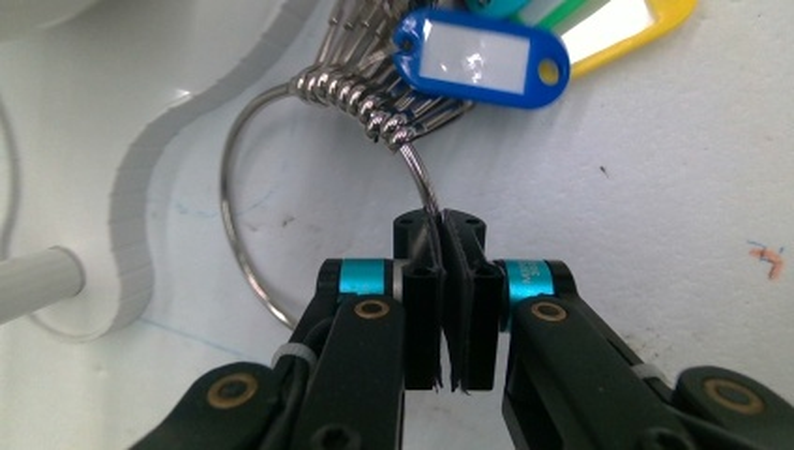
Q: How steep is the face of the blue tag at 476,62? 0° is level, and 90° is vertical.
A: 6°
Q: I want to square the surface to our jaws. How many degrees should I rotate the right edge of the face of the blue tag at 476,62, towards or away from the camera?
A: turn it 6° away from the camera
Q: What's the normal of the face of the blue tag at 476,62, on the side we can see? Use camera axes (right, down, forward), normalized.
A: [-0.10, 0.24, -0.96]
